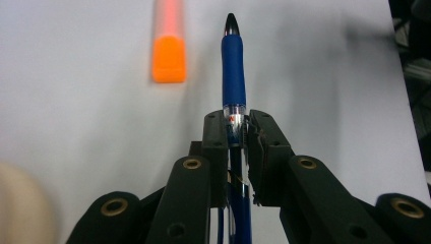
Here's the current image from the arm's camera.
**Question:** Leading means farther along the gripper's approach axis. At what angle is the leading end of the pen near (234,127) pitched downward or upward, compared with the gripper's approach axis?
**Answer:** Upward by 60 degrees

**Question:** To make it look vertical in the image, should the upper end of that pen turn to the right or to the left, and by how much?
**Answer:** Turn it to the right by 2 degrees

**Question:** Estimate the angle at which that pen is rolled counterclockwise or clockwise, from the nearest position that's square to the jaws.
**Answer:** Counterclockwise by 2 degrees

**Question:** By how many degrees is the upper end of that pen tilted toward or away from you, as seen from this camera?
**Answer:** Away from me by 14 degrees

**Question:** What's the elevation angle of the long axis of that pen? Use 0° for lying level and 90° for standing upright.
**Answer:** 15 degrees

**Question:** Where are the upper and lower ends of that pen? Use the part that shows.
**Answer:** (230,13) and (239,243)

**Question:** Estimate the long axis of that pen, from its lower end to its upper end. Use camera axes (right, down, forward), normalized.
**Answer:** [-0.02, -0.98, 0.21]

